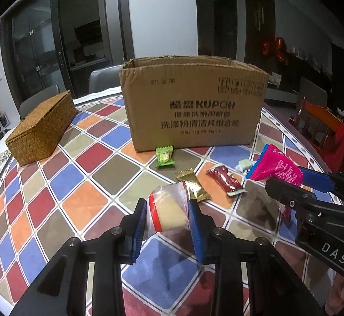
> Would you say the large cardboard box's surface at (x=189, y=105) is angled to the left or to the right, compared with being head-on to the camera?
to the right
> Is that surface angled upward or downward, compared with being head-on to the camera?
downward
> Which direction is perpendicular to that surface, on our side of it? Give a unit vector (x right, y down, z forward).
[0.09, 0.70, -0.71]
